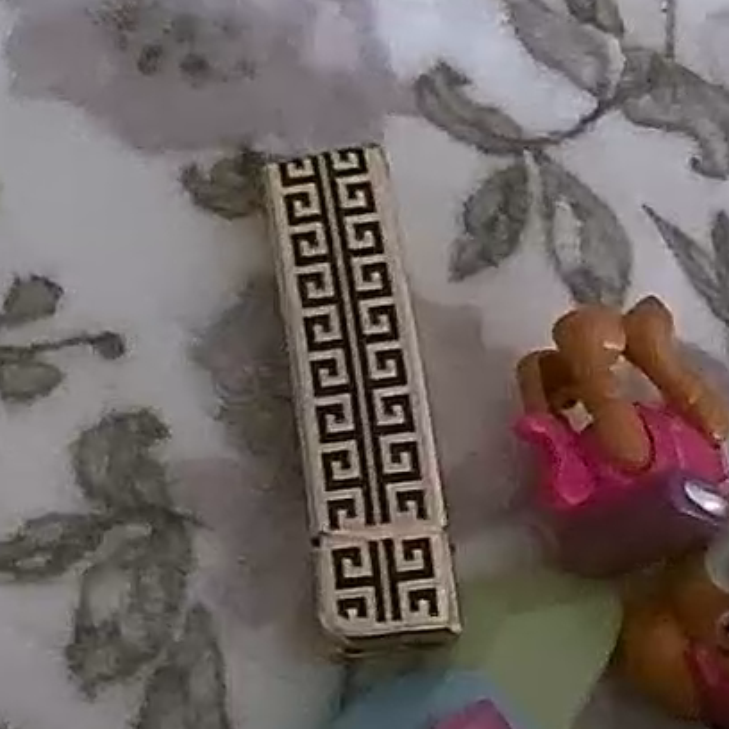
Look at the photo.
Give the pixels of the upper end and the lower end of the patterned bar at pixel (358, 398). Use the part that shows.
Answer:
(314, 152) and (390, 646)
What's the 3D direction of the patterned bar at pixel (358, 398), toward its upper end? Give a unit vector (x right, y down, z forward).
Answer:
x=-0.14, y=-0.92, z=0.37
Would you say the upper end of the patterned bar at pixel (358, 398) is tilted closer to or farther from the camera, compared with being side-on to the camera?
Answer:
farther from the camera
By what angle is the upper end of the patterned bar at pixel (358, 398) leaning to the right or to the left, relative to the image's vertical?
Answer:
9 deg to the left
